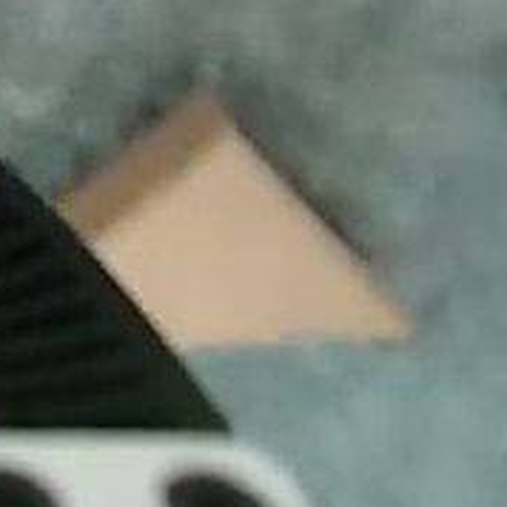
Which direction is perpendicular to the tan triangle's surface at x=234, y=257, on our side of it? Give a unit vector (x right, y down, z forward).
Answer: x=0.36, y=0.69, z=-0.63
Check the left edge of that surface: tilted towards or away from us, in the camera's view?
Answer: towards
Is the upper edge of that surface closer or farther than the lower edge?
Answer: closer
